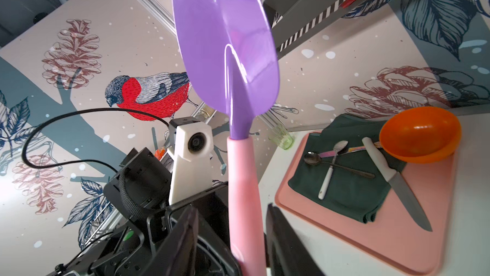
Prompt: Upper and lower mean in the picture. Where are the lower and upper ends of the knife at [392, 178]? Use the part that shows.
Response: [431, 231] and [363, 138]

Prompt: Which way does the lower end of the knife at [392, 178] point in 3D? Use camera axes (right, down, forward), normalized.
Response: [0.01, 0.68, -0.73]

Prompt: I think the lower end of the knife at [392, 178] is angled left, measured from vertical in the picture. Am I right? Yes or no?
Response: No.

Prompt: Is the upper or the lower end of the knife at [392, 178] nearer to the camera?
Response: The lower end.

